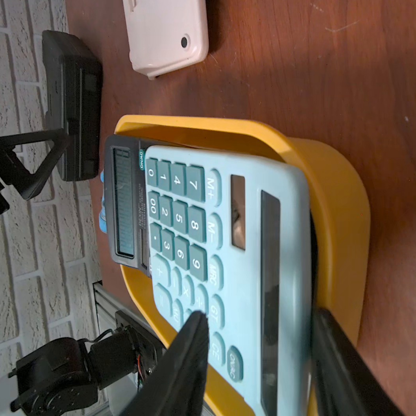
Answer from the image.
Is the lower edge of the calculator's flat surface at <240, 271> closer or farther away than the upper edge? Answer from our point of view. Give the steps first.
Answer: Normal (right, down, forward): (-0.84, 0.10, -0.53)
Result: farther away
